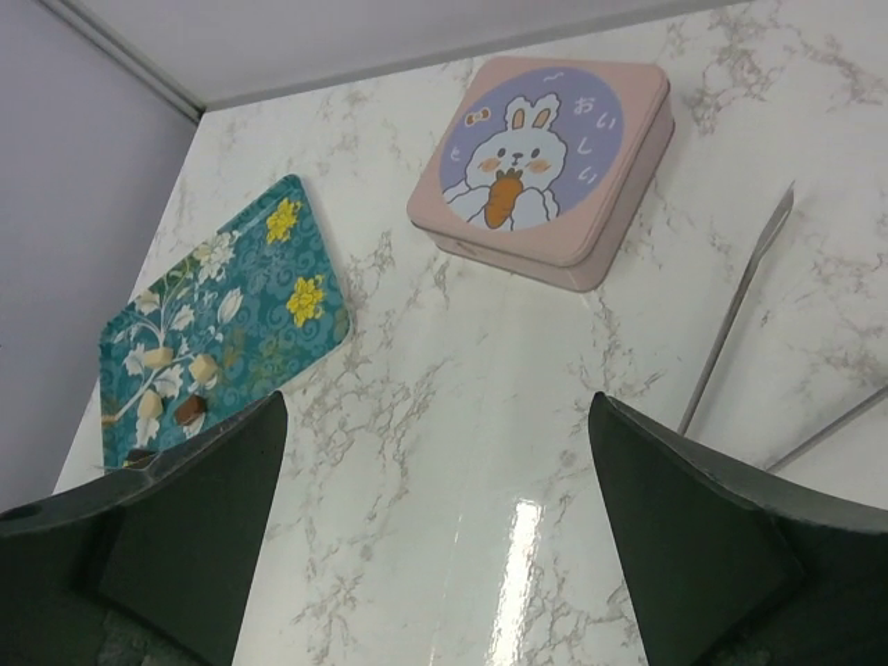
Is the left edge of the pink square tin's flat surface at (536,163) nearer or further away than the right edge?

further away

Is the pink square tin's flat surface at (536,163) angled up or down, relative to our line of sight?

up

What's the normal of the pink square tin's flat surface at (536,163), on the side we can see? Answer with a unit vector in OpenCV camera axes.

[-0.46, -0.33, -0.83]

